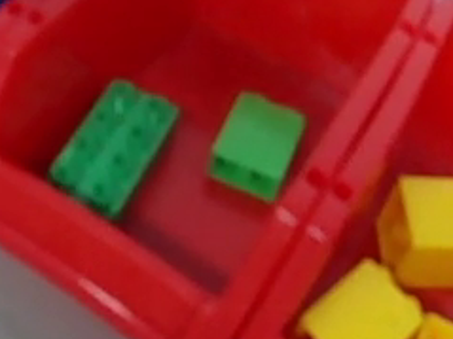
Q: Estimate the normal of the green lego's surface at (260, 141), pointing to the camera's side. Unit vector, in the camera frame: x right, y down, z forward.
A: (0.16, -0.58, -0.80)
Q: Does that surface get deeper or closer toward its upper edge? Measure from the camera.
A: Deeper.
